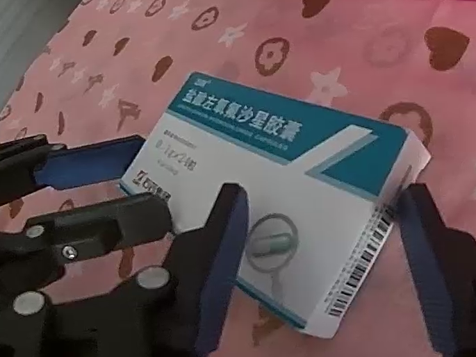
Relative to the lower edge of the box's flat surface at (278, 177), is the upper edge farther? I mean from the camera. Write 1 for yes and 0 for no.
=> 1
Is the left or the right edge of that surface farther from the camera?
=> Left.
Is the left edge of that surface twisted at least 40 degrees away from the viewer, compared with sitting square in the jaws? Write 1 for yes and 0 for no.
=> 0
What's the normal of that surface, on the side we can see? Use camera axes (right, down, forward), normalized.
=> (-0.63, -0.36, -0.69)
